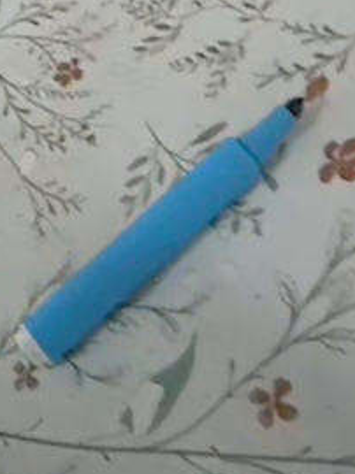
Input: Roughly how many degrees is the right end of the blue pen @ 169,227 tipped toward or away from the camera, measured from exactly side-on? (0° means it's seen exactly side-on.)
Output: 4° away
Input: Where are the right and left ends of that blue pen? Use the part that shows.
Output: 308,101 and 33,349
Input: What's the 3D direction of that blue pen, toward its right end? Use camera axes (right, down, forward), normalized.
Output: [0.75, -0.66, 0.07]
